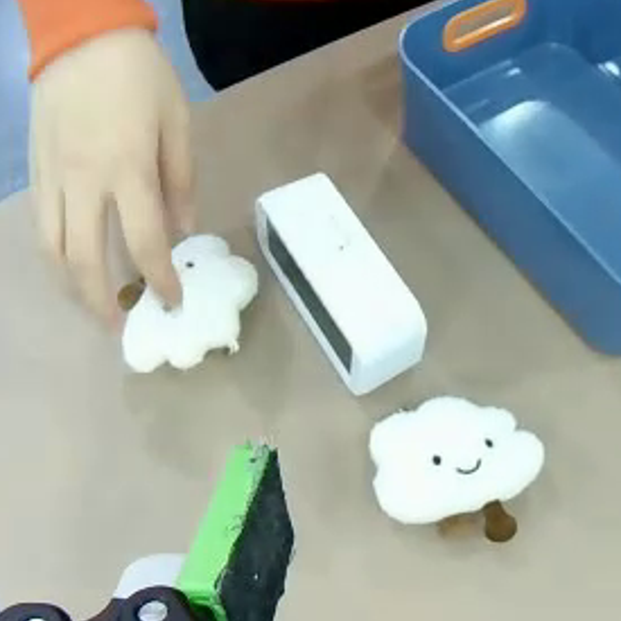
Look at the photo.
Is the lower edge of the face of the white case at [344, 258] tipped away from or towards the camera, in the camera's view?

towards

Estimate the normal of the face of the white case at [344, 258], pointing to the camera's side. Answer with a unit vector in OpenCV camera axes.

(-0.04, -0.48, -0.88)

